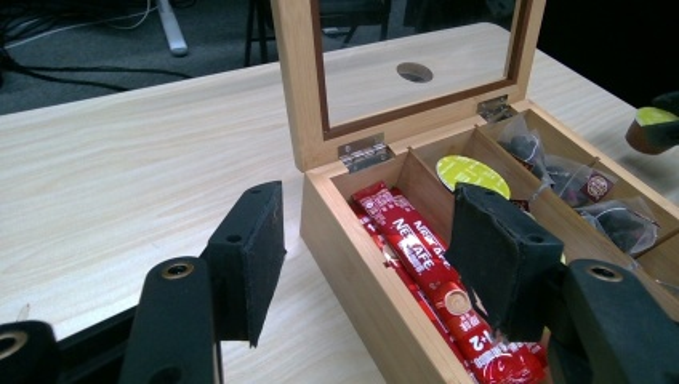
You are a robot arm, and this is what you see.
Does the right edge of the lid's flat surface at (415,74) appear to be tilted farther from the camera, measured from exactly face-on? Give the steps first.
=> Normal (right, down, forward): (0.51, 0.35, -0.79)
Result: yep
